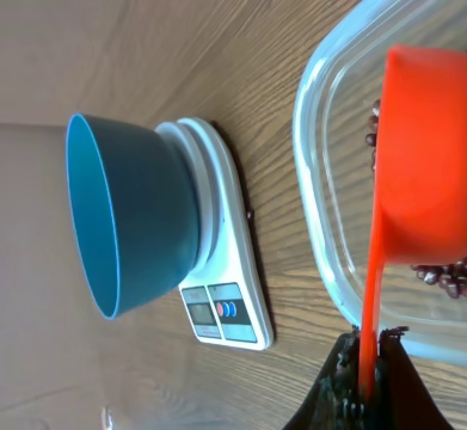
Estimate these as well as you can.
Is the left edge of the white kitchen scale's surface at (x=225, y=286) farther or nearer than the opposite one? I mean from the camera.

Farther.

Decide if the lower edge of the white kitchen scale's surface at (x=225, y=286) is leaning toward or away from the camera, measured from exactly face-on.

Away.

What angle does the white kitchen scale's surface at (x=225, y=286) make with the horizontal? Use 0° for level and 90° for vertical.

5 degrees.

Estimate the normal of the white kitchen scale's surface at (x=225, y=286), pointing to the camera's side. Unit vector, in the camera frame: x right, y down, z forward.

(-0.87, 0.21, -0.45)

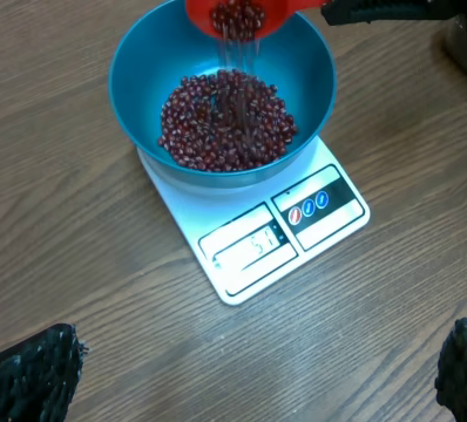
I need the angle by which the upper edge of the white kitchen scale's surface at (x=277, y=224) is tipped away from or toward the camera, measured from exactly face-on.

13 degrees away.

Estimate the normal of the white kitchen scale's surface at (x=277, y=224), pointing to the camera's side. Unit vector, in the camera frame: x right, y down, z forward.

(0.01, -0.25, -0.97)

